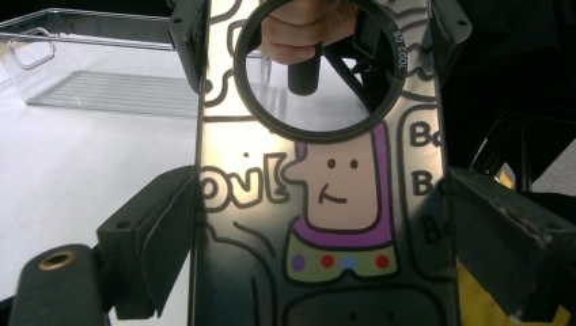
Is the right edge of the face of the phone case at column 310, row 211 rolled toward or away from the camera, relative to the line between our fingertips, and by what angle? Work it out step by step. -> Normal (right, down, forward): [-0.01, -0.23, -0.97]
Line between the fingertips: [1.00, 0.00, 0.00]
Result: Toward the camera by 1 degree.
